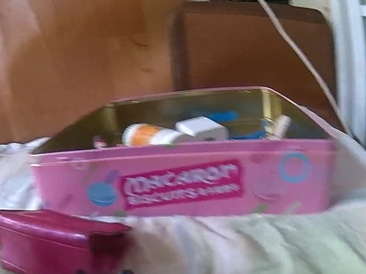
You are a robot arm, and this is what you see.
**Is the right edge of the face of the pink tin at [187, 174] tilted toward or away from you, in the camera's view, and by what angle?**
Toward me by 3°

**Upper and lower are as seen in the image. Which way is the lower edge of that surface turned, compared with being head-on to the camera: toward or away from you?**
Away from me

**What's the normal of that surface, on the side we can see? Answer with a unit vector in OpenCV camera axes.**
x=-0.06, y=0.28, z=-0.96

